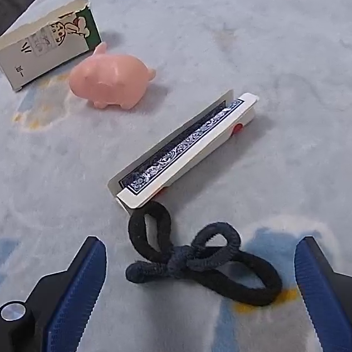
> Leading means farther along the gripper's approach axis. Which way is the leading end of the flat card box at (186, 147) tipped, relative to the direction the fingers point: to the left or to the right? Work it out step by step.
Ends: right (254, 92); left (117, 202)
Axis, left to right (right, down, forward): x=0.74, y=-0.61, z=0.27
Fingers: x=0.07, y=-0.29, z=0.96
Result: right
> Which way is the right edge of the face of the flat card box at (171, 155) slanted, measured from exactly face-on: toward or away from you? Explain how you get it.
Normal (right, down, forward): x=-0.27, y=-0.61, z=-0.74
Result: toward
